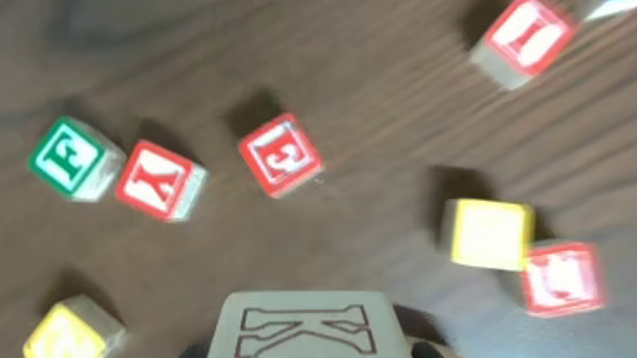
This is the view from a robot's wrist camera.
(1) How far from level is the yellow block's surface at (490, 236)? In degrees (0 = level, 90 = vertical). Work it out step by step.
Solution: Normal (right, down, forward): [0.00, -0.05, -1.00]
Up: [-0.01, -0.07, -1.00]
Result: 1 deg
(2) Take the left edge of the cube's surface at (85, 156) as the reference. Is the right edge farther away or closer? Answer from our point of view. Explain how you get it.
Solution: Normal (right, down, forward): [-0.10, -0.08, -0.99]
Result: closer
